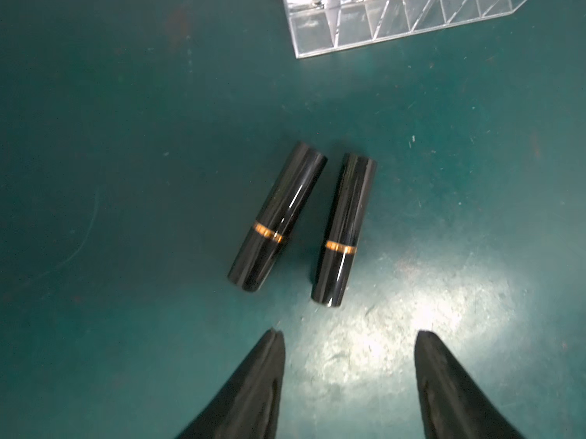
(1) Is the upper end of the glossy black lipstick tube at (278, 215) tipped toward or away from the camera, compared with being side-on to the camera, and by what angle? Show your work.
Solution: Ends: upper (311, 147); lower (241, 288)
Axis, lower to upper (right, down, forward): (0.45, -0.87, -0.17)
Result: 11 degrees toward the camera.
